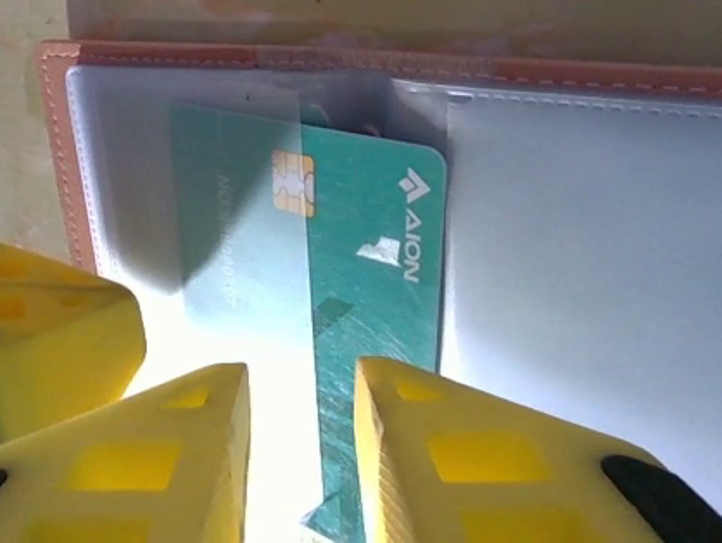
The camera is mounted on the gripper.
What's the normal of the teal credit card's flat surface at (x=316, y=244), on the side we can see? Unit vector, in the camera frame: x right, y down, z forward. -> x=-0.50, y=0.39, z=-0.77
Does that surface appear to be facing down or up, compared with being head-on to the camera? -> Down.
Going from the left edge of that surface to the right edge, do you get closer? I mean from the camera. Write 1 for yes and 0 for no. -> 1
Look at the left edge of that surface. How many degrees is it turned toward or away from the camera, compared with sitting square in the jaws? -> 36 degrees away from the camera.
